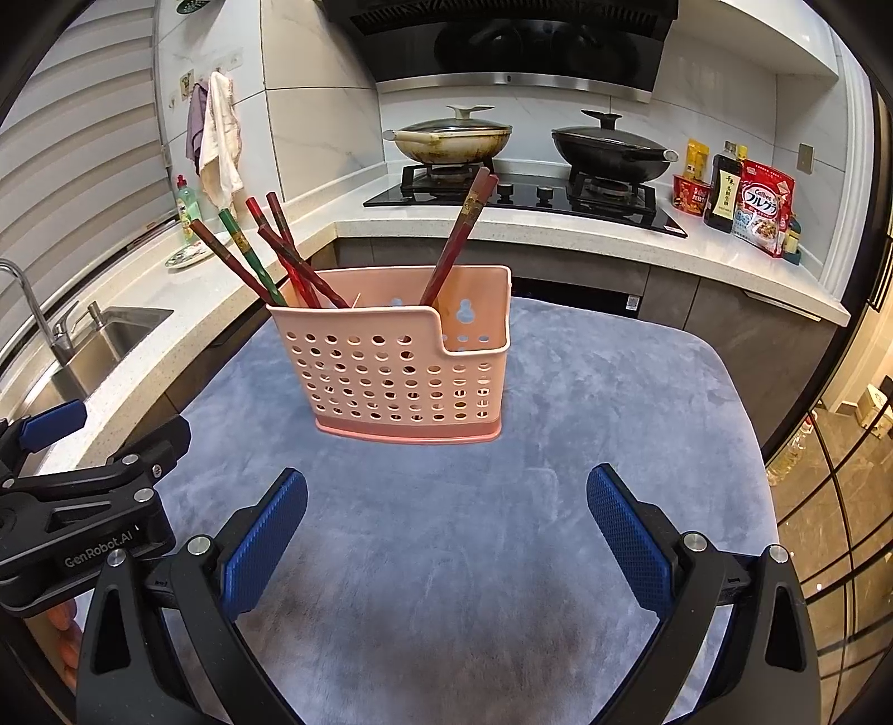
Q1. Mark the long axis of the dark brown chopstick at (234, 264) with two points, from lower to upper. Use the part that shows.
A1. (277, 306) and (192, 221)

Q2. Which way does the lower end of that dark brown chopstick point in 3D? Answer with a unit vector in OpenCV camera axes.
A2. [0.33, 0.50, 0.80]

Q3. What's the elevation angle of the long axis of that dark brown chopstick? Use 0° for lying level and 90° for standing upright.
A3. 66°.

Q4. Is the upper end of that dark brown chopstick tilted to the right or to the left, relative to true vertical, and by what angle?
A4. 24° left.

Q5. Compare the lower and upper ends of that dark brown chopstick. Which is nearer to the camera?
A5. Upper.

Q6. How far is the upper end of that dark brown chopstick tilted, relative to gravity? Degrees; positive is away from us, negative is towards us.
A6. -2

